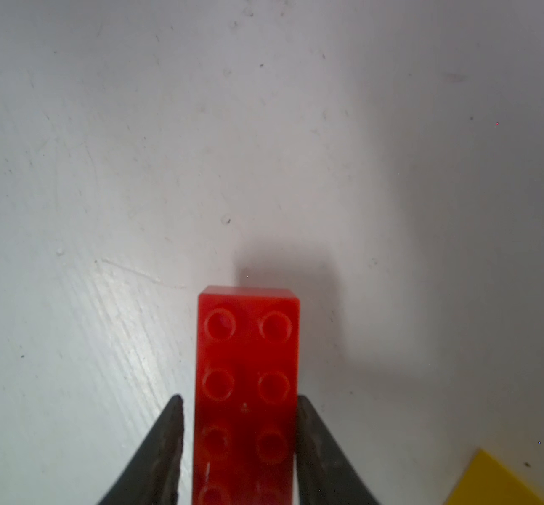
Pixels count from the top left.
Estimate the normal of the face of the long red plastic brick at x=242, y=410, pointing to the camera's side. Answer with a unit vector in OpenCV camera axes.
x=0.16, y=-0.02, z=-0.99
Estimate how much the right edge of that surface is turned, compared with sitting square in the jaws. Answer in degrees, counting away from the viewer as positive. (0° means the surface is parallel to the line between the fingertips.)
1
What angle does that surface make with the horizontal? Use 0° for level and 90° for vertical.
4 deg
